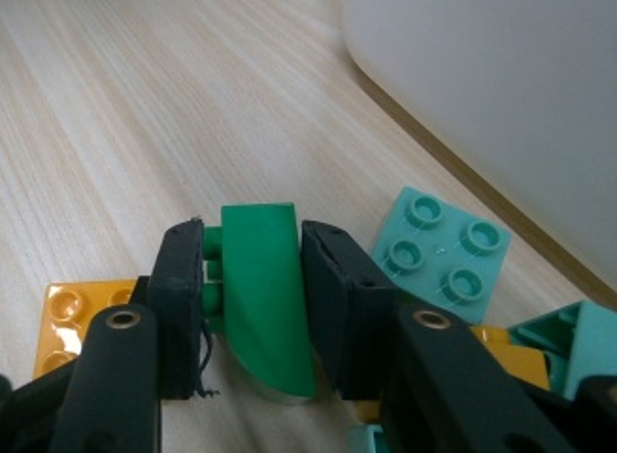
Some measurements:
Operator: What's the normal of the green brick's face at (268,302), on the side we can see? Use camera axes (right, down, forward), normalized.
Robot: (0.12, -0.45, -0.88)
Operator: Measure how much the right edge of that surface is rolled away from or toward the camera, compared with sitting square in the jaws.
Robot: 5° toward the camera
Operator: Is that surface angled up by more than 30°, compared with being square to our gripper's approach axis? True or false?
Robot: true
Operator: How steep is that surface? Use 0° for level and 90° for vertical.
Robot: 2°
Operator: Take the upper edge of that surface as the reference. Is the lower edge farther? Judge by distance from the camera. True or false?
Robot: false
